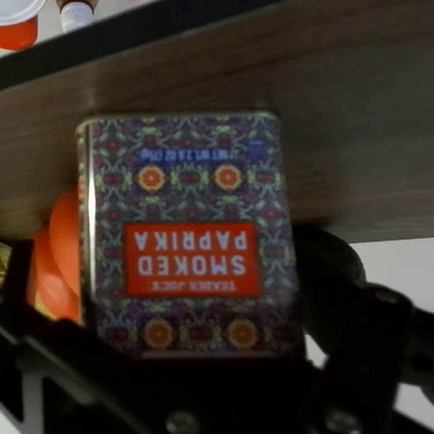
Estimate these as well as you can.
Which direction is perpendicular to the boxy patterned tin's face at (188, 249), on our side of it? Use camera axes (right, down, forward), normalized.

[0.27, -0.24, -0.93]

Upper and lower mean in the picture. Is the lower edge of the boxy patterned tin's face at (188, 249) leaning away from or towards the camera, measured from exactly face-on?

Towards the camera

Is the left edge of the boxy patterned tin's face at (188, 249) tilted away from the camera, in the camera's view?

No

